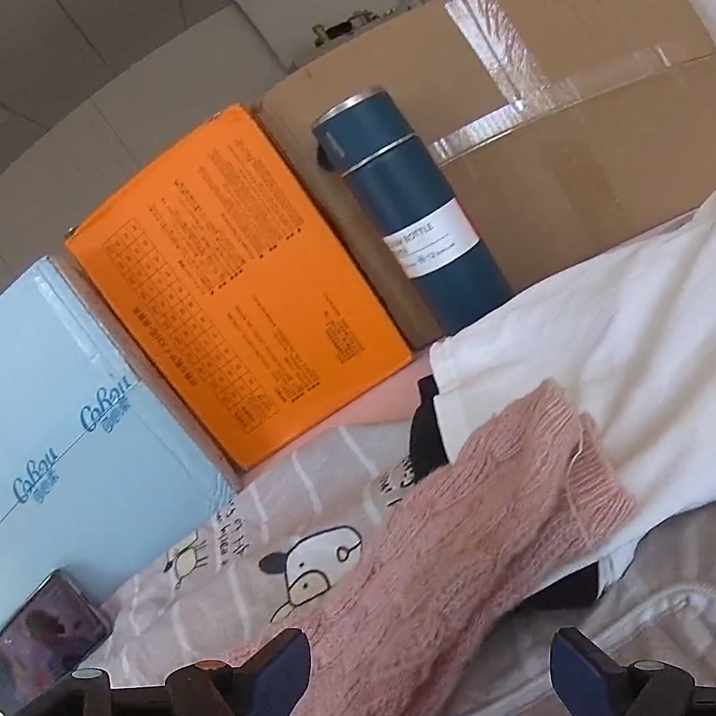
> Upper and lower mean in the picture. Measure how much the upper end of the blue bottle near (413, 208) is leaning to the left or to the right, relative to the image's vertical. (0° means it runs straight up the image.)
30° left.
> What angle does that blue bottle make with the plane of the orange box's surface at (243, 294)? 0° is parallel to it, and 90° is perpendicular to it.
2°.
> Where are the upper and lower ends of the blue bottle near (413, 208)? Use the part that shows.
(347, 99) and (476, 321)
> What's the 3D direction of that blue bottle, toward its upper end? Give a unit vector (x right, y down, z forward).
x=-0.52, y=-0.81, z=-0.28
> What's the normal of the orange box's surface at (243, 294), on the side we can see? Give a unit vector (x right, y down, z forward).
x=0.03, y=0.27, z=-0.96
